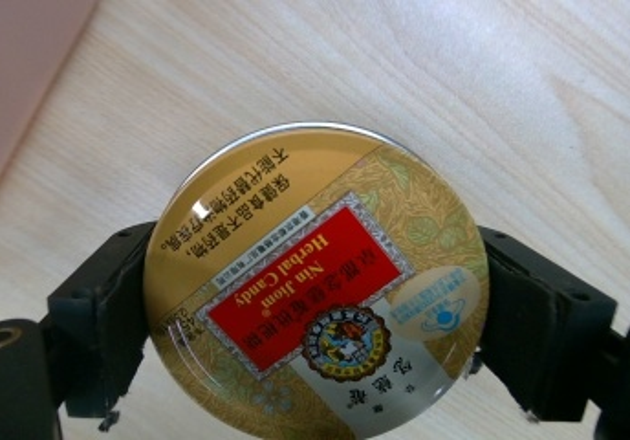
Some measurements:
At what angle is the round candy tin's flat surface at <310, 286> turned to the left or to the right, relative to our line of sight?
4 degrees right
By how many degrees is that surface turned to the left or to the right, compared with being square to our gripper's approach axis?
3 degrees left
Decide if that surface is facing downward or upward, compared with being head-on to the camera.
down
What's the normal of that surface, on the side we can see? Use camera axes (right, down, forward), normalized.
x=0.07, y=0.22, z=-0.97
